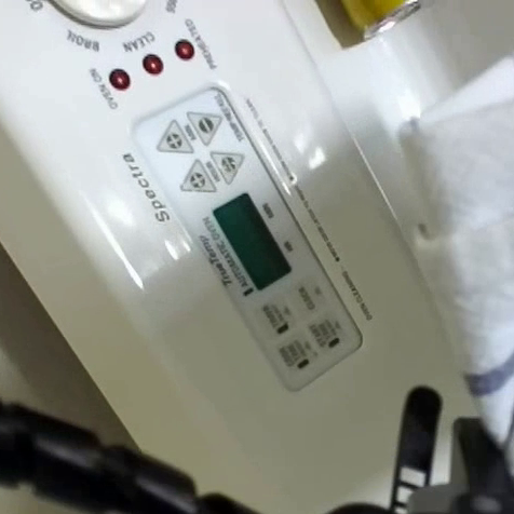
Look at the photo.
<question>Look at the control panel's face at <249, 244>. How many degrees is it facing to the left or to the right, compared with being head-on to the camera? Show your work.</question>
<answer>Normal (right, down, forward): [0.40, -0.16, -0.90]
Result: 24° to the right.</answer>
